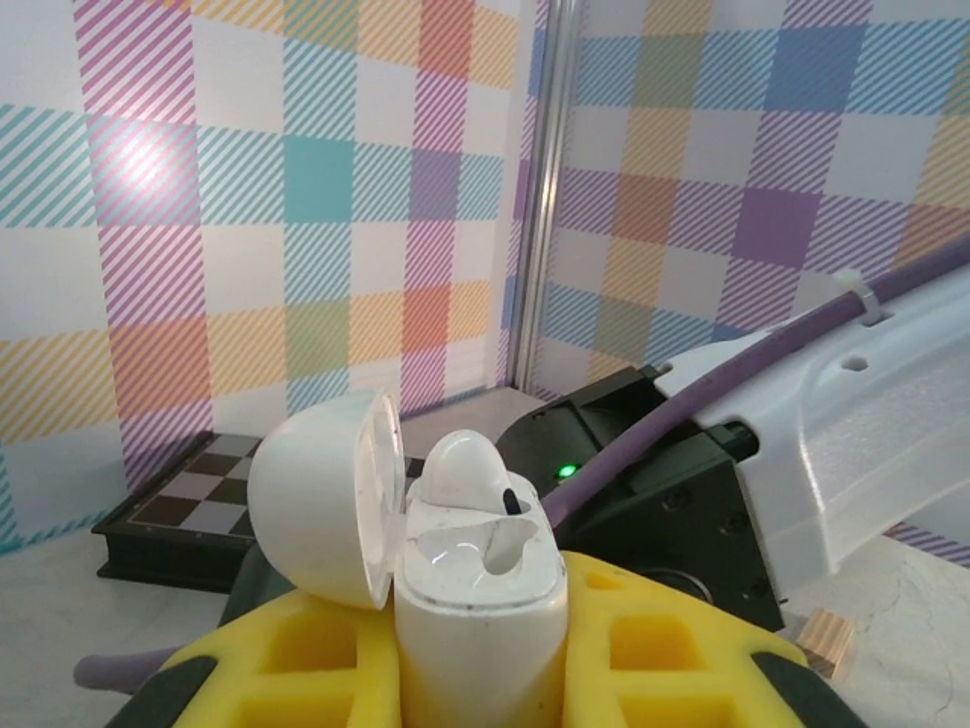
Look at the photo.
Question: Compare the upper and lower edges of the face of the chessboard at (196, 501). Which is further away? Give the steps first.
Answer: Normal (right, down, forward): (0.10, -0.94, -0.32)
Result: the upper edge

